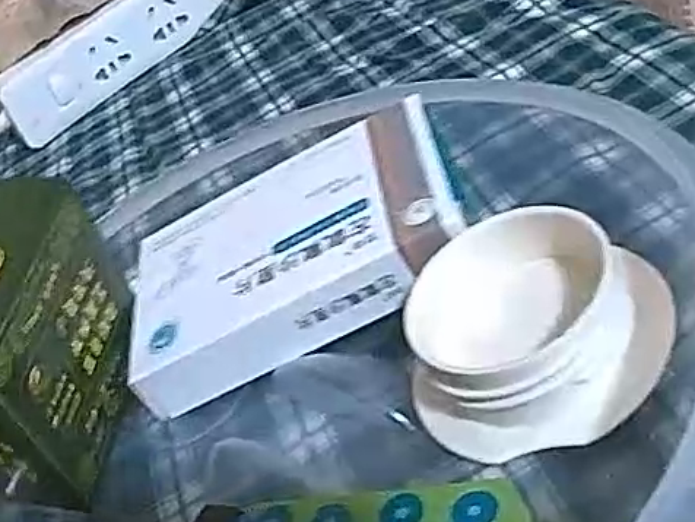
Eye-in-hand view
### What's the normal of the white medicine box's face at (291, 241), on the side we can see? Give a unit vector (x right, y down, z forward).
[-0.46, -0.64, -0.61]

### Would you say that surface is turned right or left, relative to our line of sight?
Left

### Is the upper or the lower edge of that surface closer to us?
Lower

